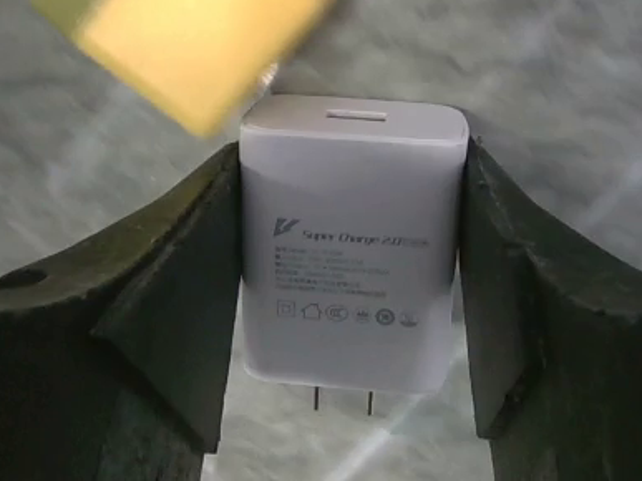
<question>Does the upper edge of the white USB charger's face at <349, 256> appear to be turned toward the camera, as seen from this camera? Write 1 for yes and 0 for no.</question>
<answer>1</answer>
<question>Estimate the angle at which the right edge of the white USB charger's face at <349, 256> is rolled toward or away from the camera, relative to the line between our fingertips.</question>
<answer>1° toward</answer>
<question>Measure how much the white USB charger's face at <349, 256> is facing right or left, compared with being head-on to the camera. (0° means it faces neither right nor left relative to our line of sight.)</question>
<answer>5° left</answer>
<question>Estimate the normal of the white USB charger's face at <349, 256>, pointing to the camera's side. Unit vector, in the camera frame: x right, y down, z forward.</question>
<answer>[-0.11, 0.50, -0.86]</answer>
